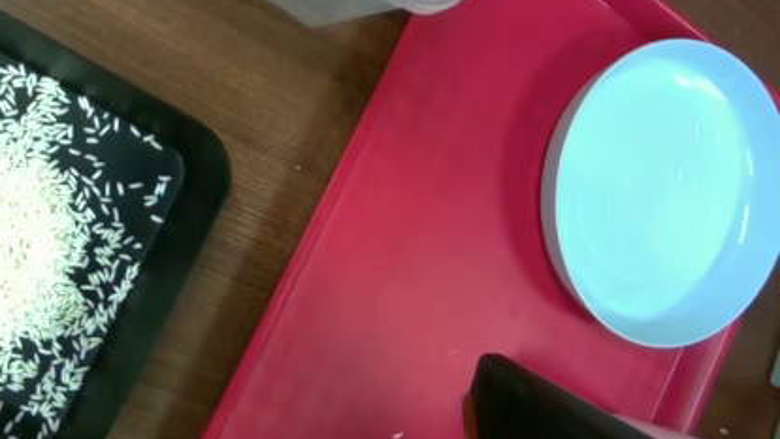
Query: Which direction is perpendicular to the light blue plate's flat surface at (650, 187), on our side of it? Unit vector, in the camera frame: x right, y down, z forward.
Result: (0.54, 0.10, -0.83)
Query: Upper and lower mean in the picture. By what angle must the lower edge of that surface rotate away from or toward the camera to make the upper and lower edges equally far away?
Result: Turn it toward the camera by 5°
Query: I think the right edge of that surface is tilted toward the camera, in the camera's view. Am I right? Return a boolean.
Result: False
